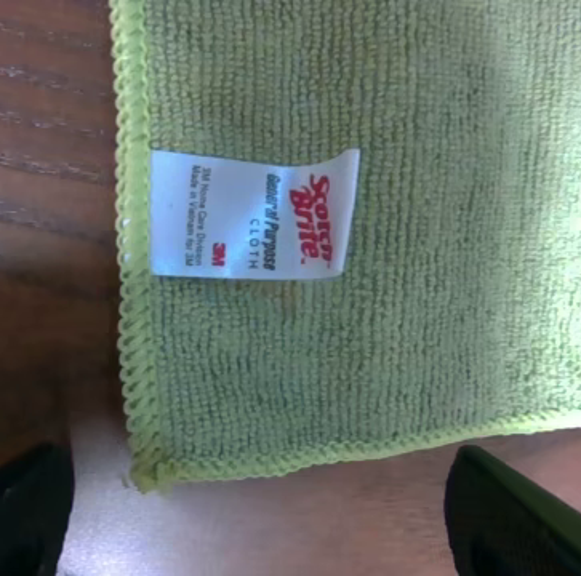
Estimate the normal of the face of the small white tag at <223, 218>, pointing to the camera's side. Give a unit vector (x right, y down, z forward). x=0.31, y=0.07, z=-0.95
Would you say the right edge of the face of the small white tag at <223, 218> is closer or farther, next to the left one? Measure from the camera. Farther
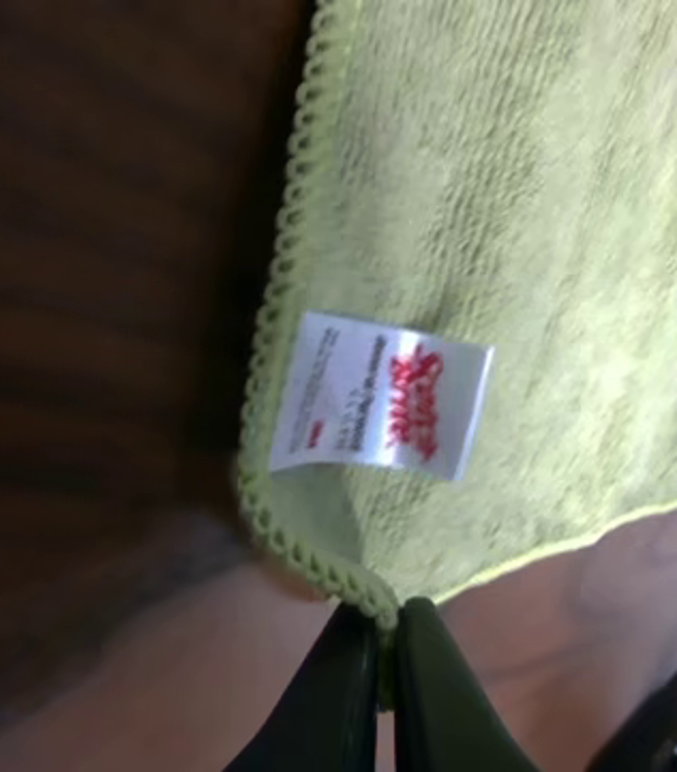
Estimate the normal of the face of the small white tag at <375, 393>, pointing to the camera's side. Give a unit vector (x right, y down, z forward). x=0.69, y=0.24, z=-0.68
